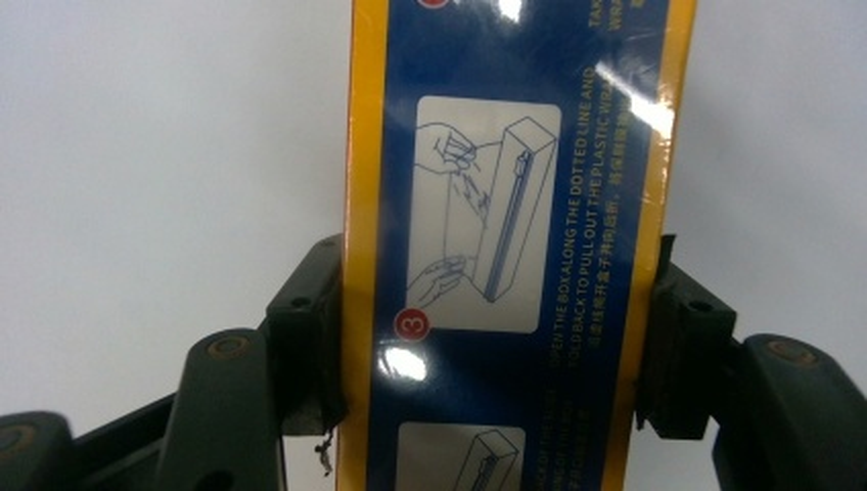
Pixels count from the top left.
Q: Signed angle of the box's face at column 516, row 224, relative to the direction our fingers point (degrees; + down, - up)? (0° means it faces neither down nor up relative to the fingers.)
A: -8
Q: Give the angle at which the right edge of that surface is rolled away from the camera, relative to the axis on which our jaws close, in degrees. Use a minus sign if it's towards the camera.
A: -3
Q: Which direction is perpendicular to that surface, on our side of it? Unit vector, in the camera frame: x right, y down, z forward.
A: x=-0.04, y=0.18, z=-0.98
